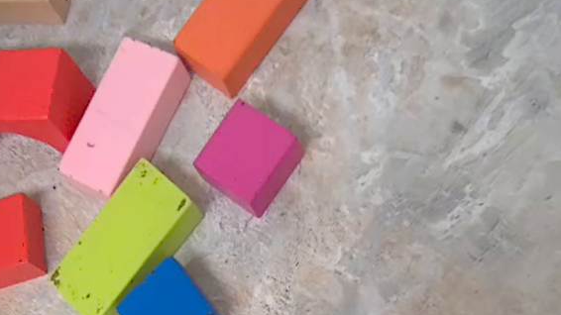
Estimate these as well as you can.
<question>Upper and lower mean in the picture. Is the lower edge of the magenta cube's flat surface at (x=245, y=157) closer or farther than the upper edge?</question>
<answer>Closer.</answer>
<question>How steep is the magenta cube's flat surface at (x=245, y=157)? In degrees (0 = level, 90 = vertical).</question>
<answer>3°.</answer>
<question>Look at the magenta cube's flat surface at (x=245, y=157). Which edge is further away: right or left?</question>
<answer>The left edge.</answer>
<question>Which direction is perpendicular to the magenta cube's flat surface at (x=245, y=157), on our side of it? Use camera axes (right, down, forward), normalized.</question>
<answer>x=-0.24, y=-0.40, z=-0.89</answer>
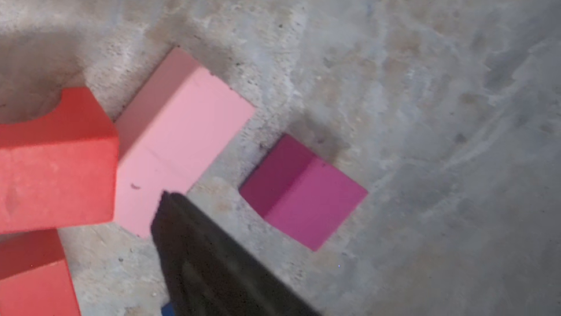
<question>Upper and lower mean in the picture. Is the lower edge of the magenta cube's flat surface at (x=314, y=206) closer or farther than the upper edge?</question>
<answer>Farther.</answer>
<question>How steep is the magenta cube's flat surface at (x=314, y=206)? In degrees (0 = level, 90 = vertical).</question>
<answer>1°.</answer>
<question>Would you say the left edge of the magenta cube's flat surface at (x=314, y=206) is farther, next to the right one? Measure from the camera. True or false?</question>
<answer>False.</answer>
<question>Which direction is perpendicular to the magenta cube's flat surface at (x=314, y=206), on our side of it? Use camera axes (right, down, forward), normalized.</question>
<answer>x=0.58, y=0.52, z=-0.63</answer>
